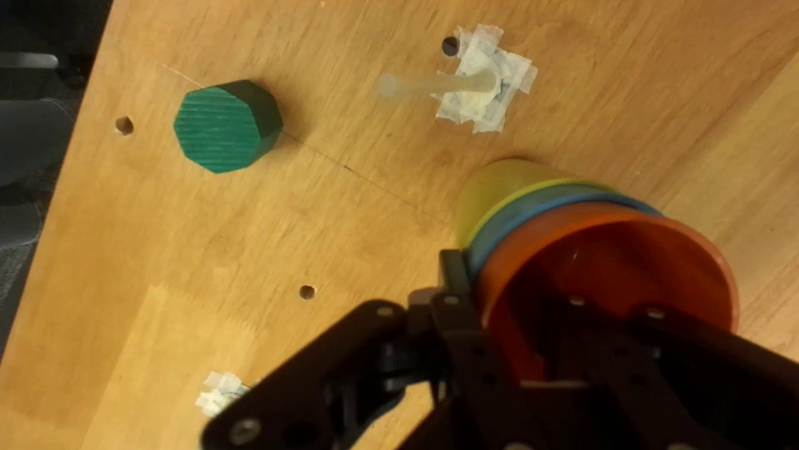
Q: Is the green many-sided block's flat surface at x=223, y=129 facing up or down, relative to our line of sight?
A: down
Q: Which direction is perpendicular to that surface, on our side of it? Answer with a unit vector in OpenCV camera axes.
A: x=-0.01, y=0.40, z=-0.92
